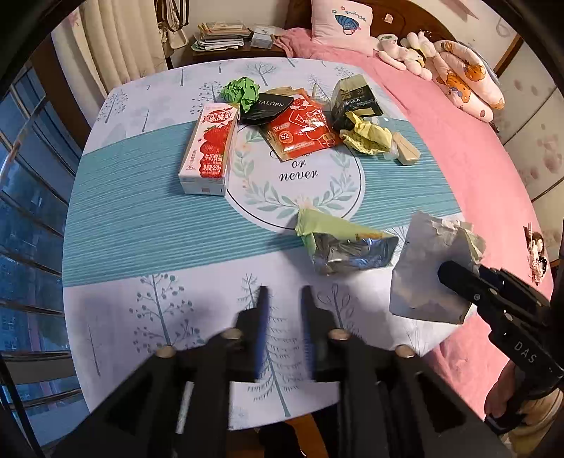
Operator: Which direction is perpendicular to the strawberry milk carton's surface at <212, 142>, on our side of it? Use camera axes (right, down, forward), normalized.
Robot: x=0.16, y=-0.38, z=-0.91
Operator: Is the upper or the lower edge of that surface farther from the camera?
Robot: upper
